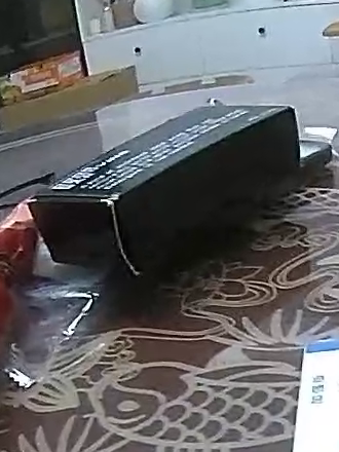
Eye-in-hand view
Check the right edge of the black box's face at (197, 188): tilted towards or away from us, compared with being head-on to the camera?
away from us
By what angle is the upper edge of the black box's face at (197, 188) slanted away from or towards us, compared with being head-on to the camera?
towards us by 7°
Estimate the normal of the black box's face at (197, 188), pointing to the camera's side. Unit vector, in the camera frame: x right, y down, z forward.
x=0.69, y=0.11, z=-0.72
